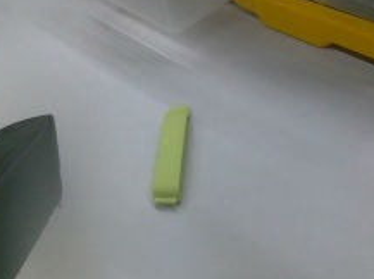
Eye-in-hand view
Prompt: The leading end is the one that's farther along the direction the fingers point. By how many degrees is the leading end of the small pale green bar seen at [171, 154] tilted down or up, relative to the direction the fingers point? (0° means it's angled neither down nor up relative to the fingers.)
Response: 26° up

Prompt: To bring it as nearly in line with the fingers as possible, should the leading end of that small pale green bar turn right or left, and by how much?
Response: turn it 3° left

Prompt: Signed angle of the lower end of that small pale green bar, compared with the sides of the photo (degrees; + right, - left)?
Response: -8

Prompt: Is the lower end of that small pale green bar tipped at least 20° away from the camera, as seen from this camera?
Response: no

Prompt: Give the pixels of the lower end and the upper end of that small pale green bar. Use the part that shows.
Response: [163, 206] and [178, 104]

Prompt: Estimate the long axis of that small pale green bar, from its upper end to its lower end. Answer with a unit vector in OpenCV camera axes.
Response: (-0.08, 0.75, -0.65)

